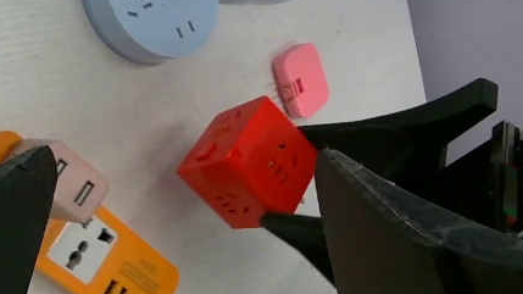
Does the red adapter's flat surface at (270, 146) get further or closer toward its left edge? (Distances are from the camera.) Closer
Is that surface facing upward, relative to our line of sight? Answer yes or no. Yes
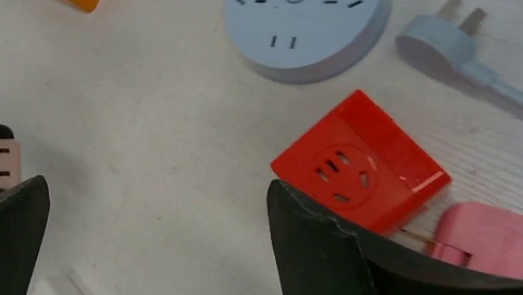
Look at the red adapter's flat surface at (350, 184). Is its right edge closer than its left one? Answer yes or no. Yes
